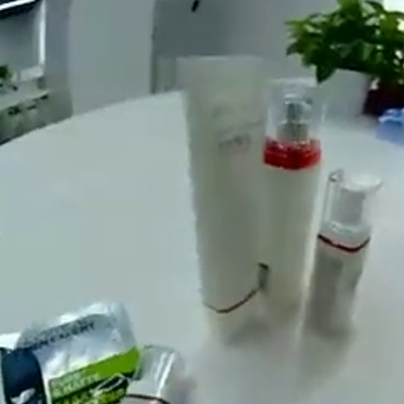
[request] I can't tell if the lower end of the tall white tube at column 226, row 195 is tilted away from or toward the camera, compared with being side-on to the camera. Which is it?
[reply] away from the camera
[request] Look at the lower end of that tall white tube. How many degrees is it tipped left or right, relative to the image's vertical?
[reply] right by 1°
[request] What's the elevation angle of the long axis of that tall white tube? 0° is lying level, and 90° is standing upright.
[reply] 88°
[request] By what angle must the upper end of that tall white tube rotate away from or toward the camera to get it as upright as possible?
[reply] turn it toward the camera by 1°
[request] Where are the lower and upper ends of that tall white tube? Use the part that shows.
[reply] column 233, row 337 and column 228, row 55
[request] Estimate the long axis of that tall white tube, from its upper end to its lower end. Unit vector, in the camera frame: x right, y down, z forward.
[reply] [0.07, 0.90, 0.44]
